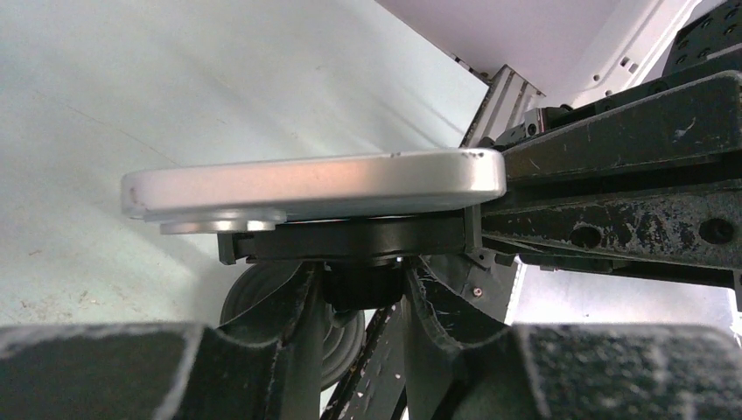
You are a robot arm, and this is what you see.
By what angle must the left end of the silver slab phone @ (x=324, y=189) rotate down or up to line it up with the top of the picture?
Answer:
Turn it 6° up.
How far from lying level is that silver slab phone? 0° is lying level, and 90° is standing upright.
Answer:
29°.
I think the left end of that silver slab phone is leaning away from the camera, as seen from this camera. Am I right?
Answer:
Yes.
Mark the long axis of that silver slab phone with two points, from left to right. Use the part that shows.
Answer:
(x=123, y=212) and (x=504, y=169)
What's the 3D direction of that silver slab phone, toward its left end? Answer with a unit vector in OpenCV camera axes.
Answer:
[-0.99, 0.11, 0.07]
